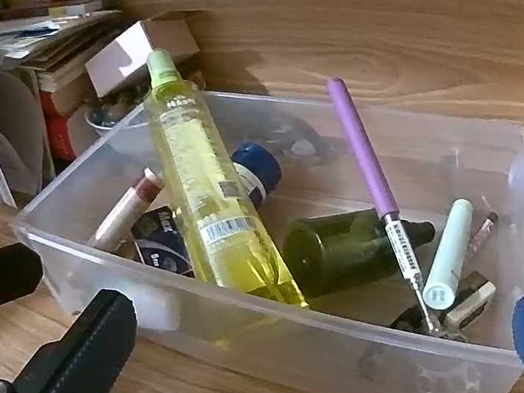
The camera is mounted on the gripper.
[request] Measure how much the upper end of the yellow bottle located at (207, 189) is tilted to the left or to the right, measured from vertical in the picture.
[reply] 24 degrees left
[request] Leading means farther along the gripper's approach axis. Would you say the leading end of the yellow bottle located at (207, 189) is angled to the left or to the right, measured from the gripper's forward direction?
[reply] left
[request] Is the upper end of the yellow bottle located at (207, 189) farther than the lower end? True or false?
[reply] true
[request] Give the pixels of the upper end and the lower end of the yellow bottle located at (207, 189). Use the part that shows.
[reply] (150, 51) and (272, 324)
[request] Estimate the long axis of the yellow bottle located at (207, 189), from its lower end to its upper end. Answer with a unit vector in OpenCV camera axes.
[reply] x=-0.41, y=-0.77, z=0.48
